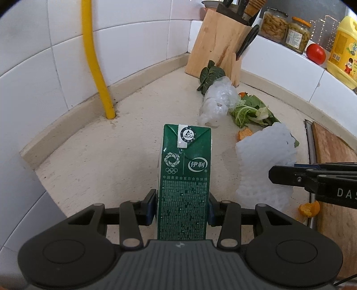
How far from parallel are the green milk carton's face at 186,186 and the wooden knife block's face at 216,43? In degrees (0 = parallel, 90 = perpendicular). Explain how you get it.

Normal (right, down, forward): [0.04, -0.16, -0.99]
Other normal: [-0.62, 0.53, -0.57]
Result: 63°.

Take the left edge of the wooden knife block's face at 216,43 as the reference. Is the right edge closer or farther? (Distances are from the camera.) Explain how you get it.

Normal (right, down, forward): [-0.62, 0.53, -0.57]
Result: Closer.

